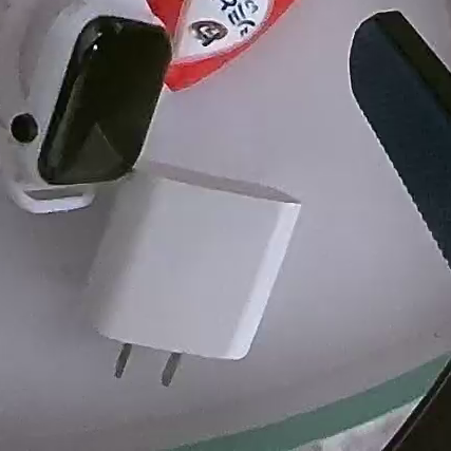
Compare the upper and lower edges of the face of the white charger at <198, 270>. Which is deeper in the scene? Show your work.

Normal (right, down, forward): x=0.21, y=0.29, z=-0.93
Result: lower

